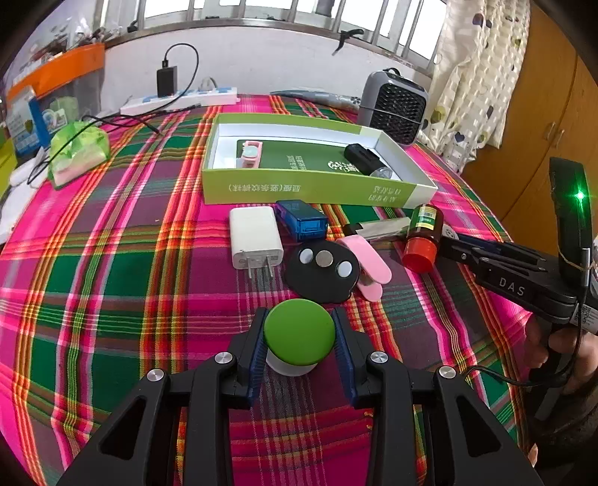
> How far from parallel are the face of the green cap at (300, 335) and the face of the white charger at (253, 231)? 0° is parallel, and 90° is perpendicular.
2°
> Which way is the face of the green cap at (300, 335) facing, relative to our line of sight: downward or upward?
Upward
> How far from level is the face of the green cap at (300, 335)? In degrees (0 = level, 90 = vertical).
6°
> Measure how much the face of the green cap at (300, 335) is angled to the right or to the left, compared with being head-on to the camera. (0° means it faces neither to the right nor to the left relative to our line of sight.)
To the right by 8°
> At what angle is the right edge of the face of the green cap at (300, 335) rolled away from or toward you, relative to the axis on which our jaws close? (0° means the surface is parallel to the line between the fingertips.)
Away from me by 6°
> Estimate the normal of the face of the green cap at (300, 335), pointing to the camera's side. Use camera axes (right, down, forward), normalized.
x=0.13, y=-0.58, z=-0.81
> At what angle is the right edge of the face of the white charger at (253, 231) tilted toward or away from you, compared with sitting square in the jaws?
Away from me by 7°
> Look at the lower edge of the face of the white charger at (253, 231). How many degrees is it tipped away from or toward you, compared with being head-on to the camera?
Toward me by 40°
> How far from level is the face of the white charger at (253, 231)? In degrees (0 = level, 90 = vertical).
5°
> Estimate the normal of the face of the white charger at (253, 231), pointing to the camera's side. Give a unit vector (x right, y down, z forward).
x=0.14, y=-0.60, z=-0.79
